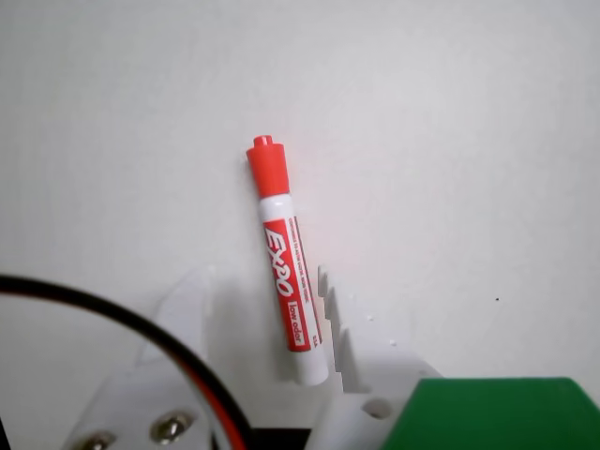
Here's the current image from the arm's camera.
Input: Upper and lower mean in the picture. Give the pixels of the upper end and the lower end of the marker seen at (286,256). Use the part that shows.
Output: (260,136) and (313,385)
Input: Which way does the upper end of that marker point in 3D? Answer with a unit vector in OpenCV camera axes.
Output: (-0.20, -0.98, -0.04)
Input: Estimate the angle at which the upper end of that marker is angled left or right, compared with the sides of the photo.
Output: 12 deg left
